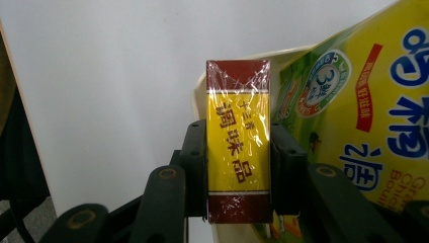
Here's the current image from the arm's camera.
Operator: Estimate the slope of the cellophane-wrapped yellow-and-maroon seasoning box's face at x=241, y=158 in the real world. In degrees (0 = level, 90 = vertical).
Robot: 9°
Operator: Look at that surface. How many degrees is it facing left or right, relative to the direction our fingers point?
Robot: left by 2°
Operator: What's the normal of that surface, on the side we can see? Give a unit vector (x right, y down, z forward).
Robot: (-0.03, -0.05, -1.00)
